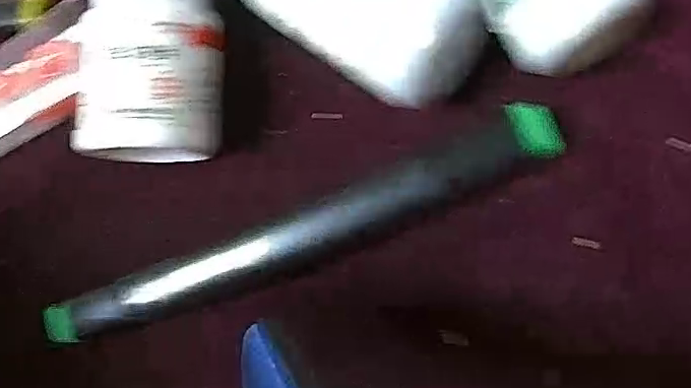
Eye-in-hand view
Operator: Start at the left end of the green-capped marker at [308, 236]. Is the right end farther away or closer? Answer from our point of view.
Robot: Closer.
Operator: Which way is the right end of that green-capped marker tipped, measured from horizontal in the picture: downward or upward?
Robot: Up.
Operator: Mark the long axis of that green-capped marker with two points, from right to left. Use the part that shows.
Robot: [560, 121] and [45, 334]
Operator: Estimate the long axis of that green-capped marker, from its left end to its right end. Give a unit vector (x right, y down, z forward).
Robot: x=0.91, y=-0.38, z=-0.18
